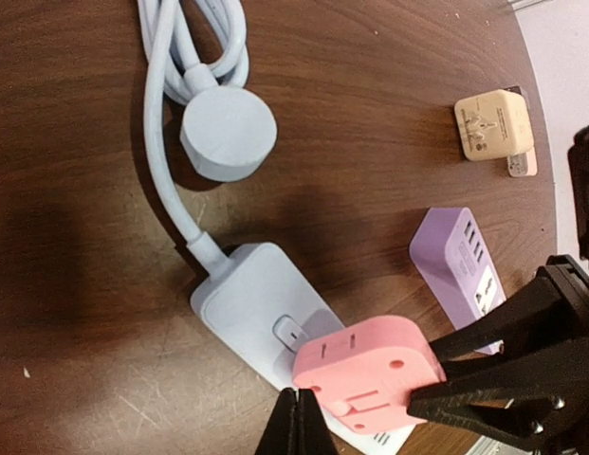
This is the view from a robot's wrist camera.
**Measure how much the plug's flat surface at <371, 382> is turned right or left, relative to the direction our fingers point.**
left by 9 deg

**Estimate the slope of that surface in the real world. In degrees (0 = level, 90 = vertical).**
49 deg

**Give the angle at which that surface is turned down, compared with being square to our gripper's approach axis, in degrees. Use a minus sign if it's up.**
5

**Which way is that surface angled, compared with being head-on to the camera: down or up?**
down

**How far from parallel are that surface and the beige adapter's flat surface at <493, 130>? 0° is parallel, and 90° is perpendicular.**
45 deg

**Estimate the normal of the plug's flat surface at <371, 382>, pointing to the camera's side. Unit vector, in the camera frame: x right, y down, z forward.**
x=-0.17, y=0.45, z=-0.88

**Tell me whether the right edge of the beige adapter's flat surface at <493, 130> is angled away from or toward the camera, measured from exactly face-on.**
toward the camera

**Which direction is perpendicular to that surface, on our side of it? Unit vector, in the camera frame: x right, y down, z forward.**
x=-0.82, y=0.28, z=-0.50

